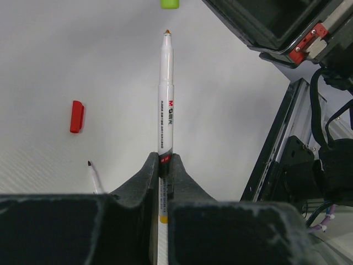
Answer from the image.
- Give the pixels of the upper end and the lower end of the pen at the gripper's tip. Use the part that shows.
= [168, 30] and [162, 223]
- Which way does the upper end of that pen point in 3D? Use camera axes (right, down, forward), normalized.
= x=0.04, y=-0.99, z=-0.13
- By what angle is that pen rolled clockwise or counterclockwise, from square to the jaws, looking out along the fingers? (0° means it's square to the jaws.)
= 3 degrees clockwise
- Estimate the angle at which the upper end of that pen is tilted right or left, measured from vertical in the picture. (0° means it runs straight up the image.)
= 2 degrees right
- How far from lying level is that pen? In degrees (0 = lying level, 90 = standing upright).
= 27 degrees
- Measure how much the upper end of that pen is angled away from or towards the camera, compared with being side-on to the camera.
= 7 degrees towards
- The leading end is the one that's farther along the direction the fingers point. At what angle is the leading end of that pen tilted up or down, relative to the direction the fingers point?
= 48 degrees up
